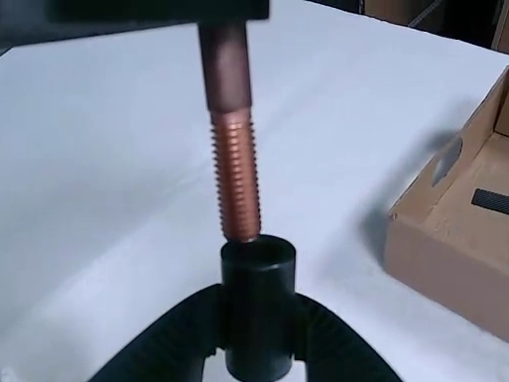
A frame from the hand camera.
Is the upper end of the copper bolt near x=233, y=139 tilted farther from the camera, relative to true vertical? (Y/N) Y
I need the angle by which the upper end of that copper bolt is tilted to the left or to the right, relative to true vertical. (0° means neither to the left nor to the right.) 9° right
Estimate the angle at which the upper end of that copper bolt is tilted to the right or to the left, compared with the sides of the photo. 5° left
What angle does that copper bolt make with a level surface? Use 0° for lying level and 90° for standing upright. 70°
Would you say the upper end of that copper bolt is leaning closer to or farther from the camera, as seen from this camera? closer
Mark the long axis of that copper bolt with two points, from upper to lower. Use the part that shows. x=222, y=24 and x=243, y=241
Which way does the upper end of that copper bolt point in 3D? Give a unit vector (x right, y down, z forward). [-0.06, -0.88, -0.46]
